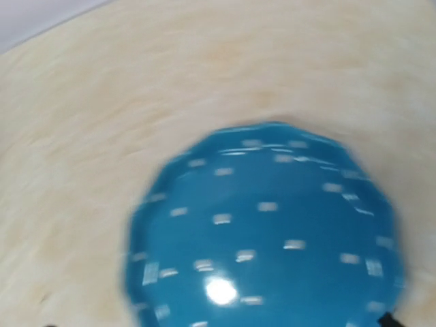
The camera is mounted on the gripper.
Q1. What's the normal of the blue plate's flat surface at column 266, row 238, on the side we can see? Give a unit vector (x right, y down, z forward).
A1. x=-0.33, y=-0.39, z=-0.86

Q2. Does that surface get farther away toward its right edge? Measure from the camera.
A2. no

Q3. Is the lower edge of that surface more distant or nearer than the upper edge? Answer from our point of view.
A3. nearer

